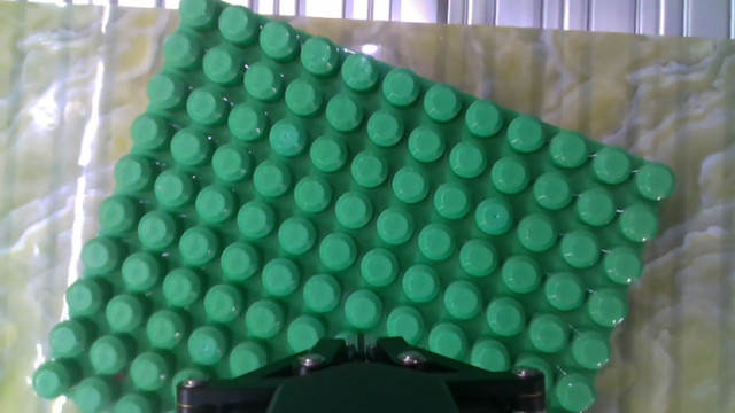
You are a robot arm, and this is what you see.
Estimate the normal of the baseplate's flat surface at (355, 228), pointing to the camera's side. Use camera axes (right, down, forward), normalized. [-0.05, -0.03, -1.00]
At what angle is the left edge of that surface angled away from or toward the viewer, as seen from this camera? 4 deg away
